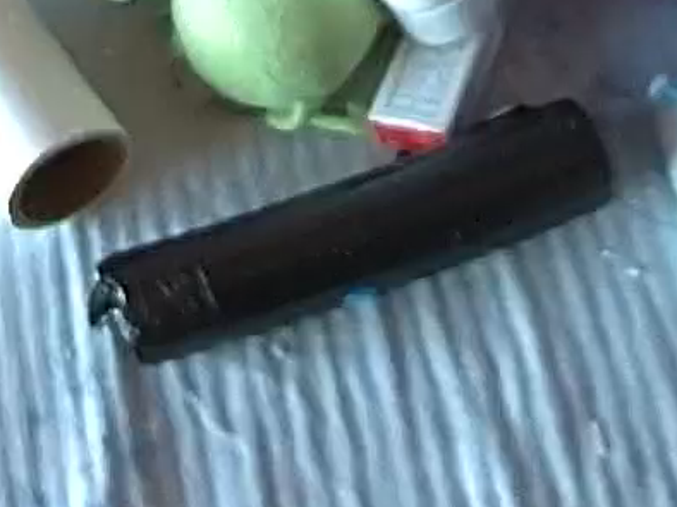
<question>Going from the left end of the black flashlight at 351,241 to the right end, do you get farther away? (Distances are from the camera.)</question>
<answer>yep</answer>
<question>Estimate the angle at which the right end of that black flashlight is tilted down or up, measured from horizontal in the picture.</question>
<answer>up by 20°</answer>
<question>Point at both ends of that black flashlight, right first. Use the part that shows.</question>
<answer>605,141 and 92,327</answer>
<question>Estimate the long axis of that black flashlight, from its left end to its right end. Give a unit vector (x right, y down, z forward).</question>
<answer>x=0.93, y=-0.35, z=0.12</answer>
